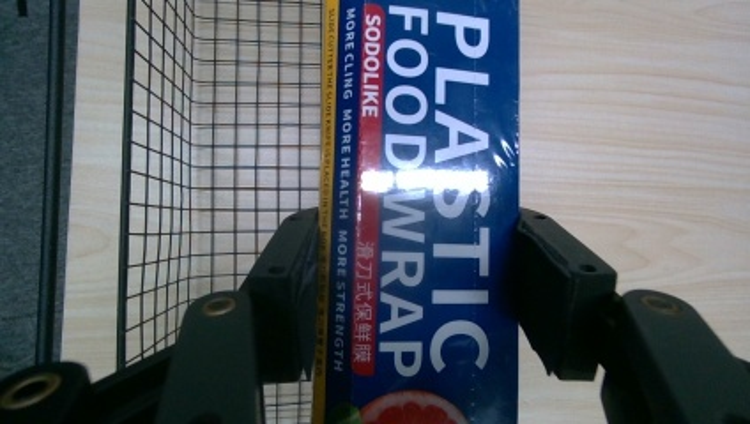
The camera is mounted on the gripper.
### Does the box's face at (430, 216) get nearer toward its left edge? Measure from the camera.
yes

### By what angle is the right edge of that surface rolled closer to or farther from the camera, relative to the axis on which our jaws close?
farther by 10°

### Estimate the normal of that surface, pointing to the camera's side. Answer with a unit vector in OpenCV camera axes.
[0.17, -0.11, -0.98]

